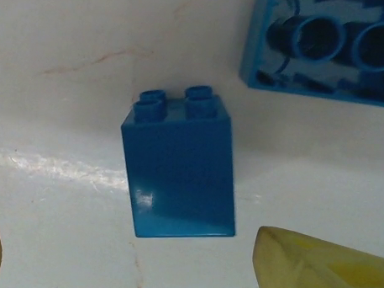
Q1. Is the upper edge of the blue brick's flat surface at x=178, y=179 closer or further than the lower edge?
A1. Closer

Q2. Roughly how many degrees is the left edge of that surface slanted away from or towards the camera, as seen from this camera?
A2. Away from the camera by 3 degrees

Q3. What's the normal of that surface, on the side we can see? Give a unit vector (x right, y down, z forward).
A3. [0.00, 0.34, -0.94]

